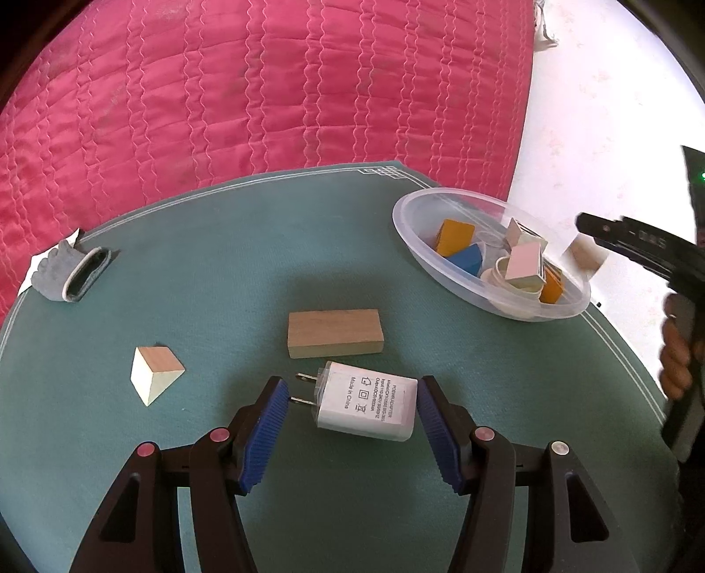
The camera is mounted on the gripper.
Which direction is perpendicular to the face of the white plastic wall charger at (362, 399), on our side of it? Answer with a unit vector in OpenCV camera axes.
[0.08, -0.65, -0.75]
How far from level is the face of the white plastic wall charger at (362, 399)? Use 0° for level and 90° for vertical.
8°
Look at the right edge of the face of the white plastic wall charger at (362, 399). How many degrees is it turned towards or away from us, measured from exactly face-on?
away by 7°
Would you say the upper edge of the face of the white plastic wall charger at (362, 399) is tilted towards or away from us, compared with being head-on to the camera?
away
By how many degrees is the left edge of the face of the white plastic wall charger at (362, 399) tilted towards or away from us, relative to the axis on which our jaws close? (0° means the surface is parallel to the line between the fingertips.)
towards by 4°
